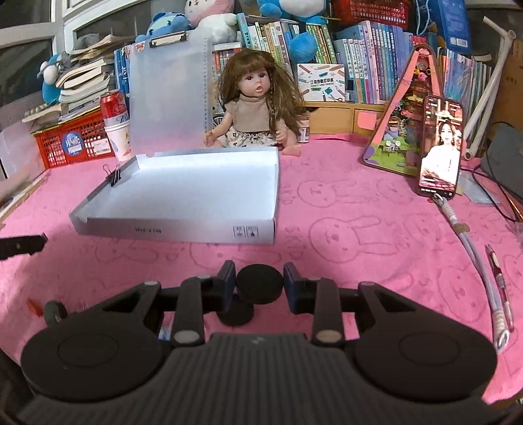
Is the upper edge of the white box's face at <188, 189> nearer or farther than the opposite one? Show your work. Normal (right, down, forward): [-0.04, -0.80, -0.59]
Result: farther
